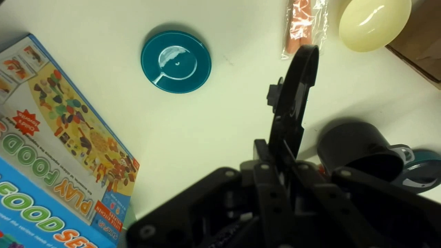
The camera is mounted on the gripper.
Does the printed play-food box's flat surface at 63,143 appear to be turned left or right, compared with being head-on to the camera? Right.
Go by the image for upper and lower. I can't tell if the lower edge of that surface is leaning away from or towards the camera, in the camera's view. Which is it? Towards.
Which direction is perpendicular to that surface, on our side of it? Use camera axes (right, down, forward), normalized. (0.93, -0.30, -0.19)
